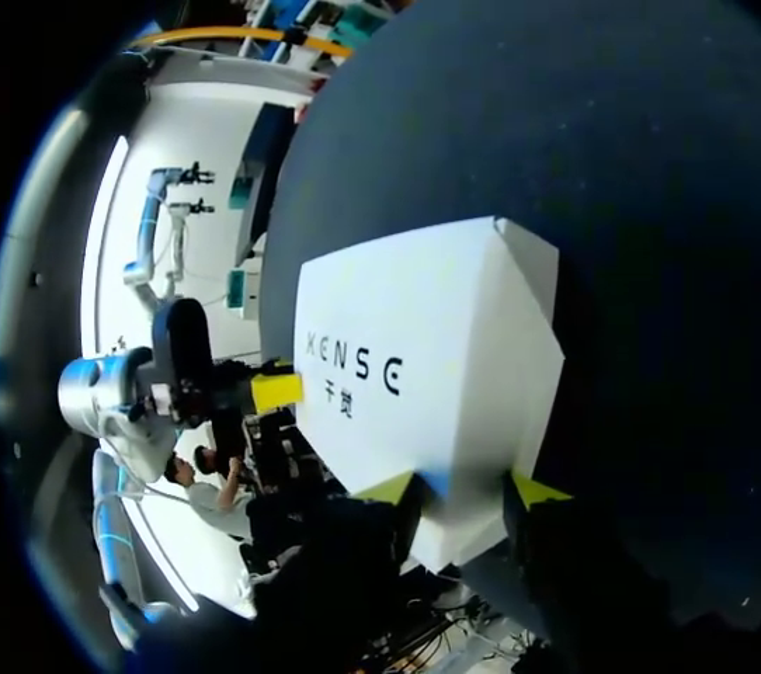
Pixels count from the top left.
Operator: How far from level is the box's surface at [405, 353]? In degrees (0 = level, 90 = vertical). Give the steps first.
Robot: Normal (right, down, forward): (-0.84, 0.00, -0.54)
Up: (-0.84, 0.00, -0.54)
Result: 0°
